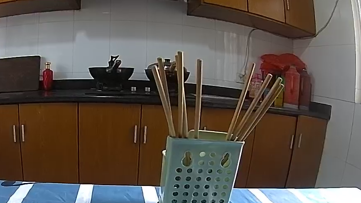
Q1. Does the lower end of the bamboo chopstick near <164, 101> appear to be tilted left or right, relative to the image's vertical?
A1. right

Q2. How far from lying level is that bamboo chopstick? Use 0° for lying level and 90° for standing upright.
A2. 59°

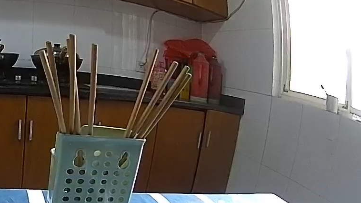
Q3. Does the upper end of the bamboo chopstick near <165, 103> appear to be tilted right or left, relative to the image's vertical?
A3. right

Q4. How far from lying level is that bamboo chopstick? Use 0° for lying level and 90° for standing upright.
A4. 60°

